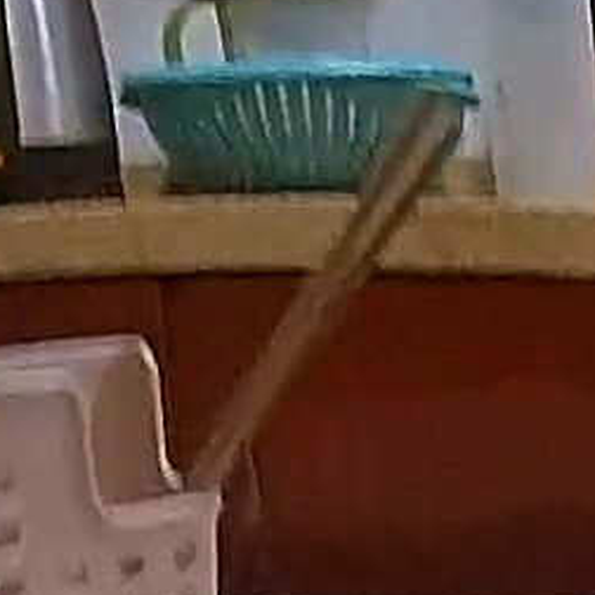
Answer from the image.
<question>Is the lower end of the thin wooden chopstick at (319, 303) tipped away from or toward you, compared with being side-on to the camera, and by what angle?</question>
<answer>4 deg away from me</answer>
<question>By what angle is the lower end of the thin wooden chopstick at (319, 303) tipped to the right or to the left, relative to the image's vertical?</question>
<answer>34 deg to the left</answer>
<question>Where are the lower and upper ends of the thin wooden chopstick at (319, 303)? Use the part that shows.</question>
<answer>(194, 488) and (442, 119)</answer>
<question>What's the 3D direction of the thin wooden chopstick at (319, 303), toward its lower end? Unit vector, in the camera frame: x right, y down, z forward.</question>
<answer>[-0.56, 0.83, 0.07]</answer>
